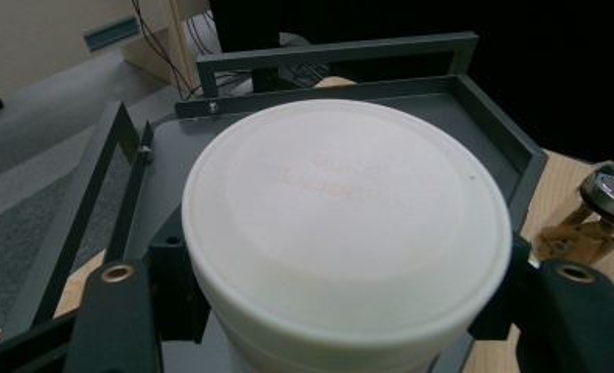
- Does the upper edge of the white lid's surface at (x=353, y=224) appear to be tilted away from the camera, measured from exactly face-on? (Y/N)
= Y
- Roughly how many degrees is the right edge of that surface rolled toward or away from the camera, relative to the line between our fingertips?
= Away from the camera by 1 deg.
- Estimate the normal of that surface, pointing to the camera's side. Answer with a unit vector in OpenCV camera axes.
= x=0.06, y=-0.64, z=-0.77
